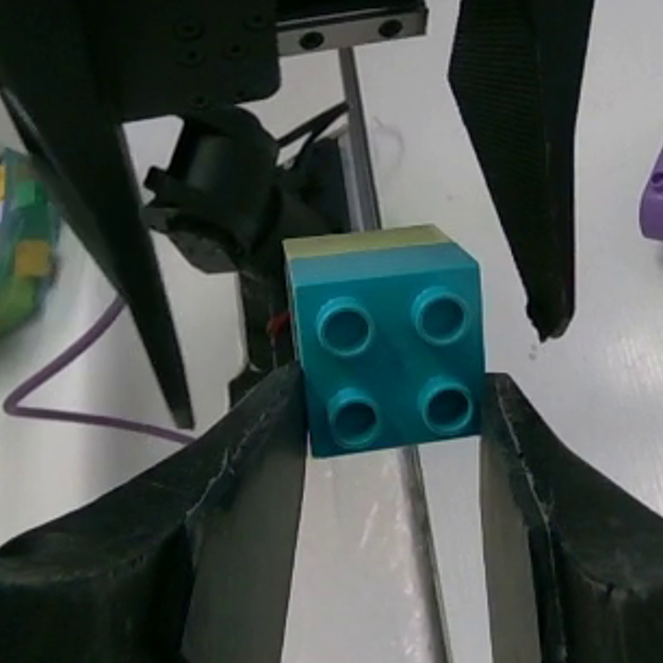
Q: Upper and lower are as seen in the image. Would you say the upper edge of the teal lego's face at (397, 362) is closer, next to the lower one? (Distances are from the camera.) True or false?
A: True.
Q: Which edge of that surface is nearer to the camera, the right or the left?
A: Left.
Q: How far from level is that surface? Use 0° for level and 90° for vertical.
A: 58 degrees.
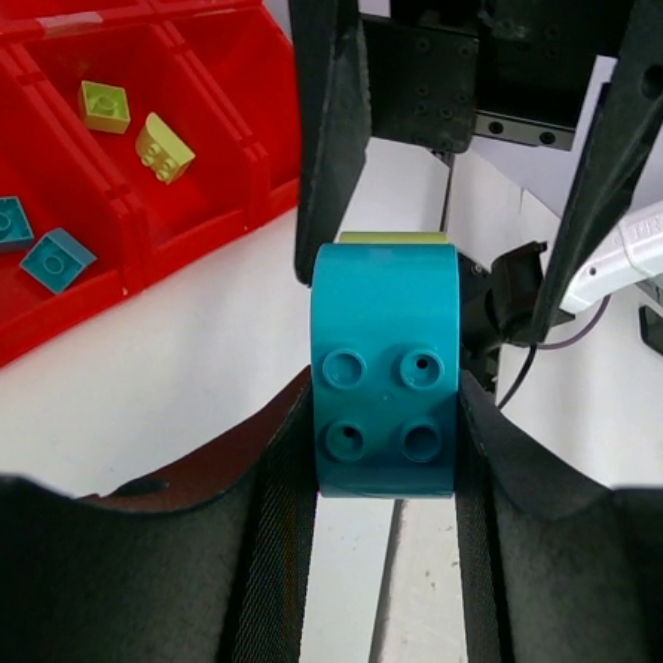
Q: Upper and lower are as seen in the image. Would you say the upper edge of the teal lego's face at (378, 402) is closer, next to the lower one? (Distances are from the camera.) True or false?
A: True.
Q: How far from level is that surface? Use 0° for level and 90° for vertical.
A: 51 degrees.
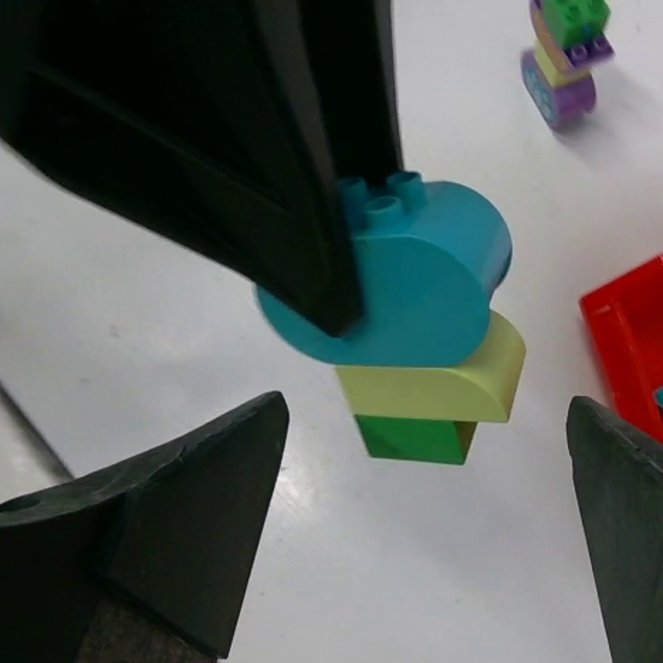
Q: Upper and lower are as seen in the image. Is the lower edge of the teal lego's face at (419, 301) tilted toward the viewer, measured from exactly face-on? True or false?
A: False.
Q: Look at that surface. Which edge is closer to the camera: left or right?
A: Right.
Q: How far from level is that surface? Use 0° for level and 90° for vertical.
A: 54 degrees.
